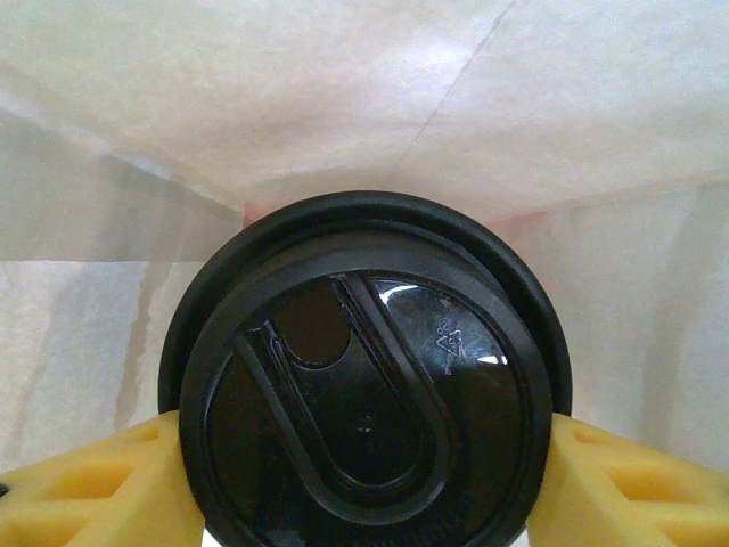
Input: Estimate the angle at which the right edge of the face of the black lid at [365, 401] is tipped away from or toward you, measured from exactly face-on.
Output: Away by 1 deg
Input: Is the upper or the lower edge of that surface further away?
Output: Lower
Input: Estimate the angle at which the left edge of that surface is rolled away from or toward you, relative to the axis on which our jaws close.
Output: Toward by 2 deg
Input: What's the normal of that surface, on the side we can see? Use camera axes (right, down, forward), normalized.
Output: x=0.02, y=0.10, z=-0.99
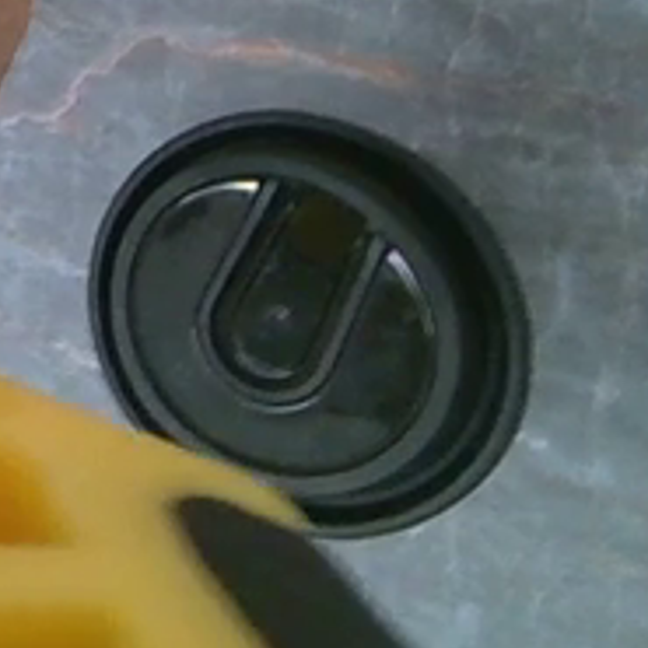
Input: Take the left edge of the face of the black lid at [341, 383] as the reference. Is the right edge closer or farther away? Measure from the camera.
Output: Closer
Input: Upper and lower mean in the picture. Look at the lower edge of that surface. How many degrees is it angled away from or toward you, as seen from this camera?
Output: Away by 5 deg
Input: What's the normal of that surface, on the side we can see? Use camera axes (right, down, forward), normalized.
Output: x=-0.26, y=0.05, z=-0.96
